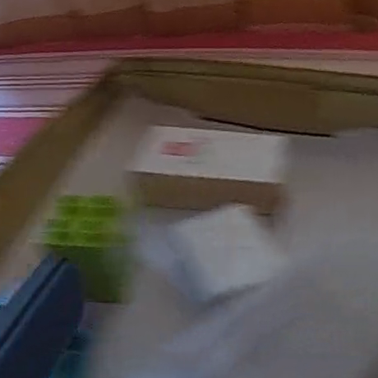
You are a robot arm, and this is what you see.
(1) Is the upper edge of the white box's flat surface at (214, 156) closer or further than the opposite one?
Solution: Further
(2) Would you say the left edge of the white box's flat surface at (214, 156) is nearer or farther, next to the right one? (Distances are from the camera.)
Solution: Farther
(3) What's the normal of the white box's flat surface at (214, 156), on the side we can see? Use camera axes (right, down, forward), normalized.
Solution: x=-0.14, y=-0.71, z=-0.69
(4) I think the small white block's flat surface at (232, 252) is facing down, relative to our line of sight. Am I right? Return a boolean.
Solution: False
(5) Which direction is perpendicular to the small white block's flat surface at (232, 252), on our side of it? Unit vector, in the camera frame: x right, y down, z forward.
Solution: x=-0.12, y=-0.75, z=-0.65
